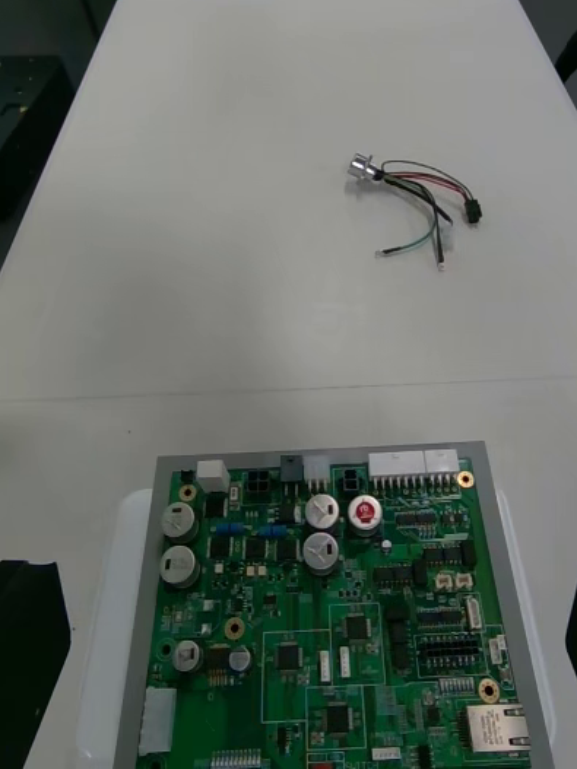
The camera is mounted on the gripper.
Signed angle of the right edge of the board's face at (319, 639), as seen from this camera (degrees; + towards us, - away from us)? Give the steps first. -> Normal (right, down, forward): (-0.10, -0.47, -0.88)
Result: 3
